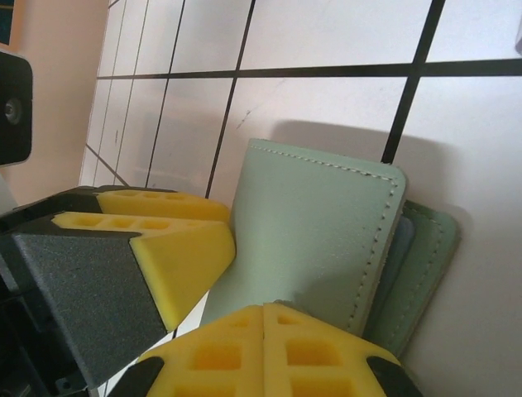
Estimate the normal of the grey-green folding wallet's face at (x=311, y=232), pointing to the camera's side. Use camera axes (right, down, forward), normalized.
x=-0.77, y=-0.11, z=-0.62
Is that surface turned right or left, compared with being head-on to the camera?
Left
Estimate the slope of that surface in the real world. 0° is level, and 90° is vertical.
1°
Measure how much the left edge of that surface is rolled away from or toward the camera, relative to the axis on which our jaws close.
50° away
